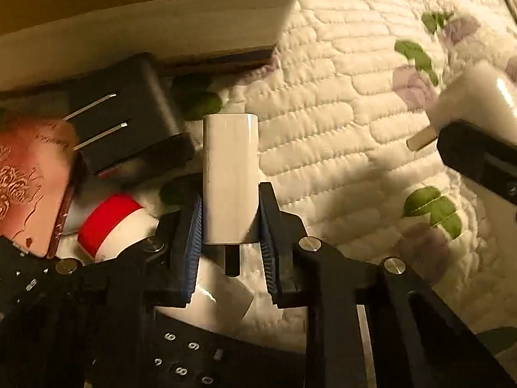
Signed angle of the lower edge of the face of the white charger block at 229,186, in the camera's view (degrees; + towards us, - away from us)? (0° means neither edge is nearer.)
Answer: 6
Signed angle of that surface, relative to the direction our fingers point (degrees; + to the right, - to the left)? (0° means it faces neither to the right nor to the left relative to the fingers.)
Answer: 1
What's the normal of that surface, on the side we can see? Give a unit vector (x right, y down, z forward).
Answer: [0.13, -0.08, -0.99]
